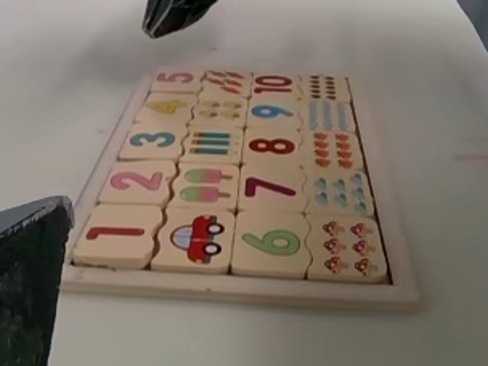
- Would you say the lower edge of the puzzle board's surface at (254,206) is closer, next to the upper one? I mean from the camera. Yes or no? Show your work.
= Normal (right, down, forward): x=0.04, y=-0.84, z=-0.54
Result: yes
